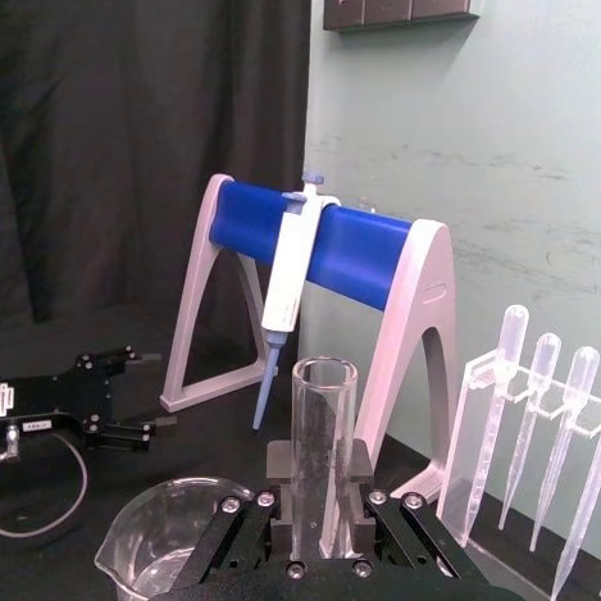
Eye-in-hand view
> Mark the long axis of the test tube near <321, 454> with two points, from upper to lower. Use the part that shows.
<328, 357> and <314, 561>
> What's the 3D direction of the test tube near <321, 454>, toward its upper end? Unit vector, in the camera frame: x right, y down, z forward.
(0.05, -0.97, -0.25)
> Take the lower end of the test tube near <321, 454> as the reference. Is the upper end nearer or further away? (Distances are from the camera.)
nearer
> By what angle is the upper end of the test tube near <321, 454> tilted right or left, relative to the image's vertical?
right by 4 deg
